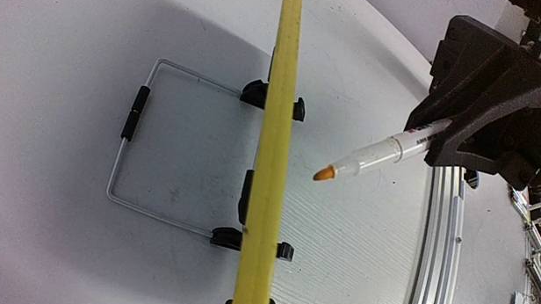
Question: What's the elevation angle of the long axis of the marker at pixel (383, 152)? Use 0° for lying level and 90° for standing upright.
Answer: 15°

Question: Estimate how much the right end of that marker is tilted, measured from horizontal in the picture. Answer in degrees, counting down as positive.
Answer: -22

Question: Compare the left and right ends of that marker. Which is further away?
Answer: The right end

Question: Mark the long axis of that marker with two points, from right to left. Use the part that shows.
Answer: (452, 124) and (314, 180)

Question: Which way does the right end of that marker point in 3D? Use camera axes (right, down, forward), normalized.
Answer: [0.90, -0.28, 0.33]

